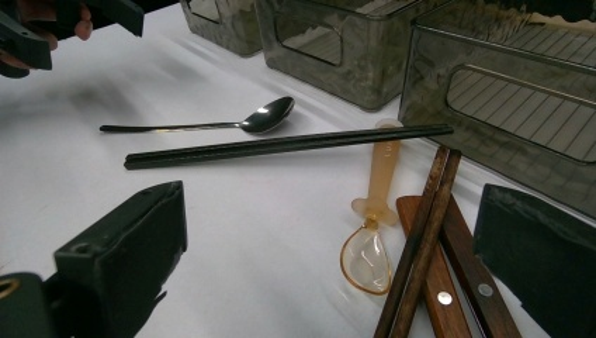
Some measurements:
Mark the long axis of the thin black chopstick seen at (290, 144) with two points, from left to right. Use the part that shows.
(125, 162) and (453, 127)
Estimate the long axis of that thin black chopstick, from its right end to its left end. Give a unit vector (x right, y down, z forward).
(-0.98, 0.09, 0.17)
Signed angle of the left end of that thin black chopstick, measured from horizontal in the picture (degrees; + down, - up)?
6
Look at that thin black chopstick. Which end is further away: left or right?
Left.
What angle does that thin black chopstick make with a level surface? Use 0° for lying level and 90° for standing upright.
4 degrees.
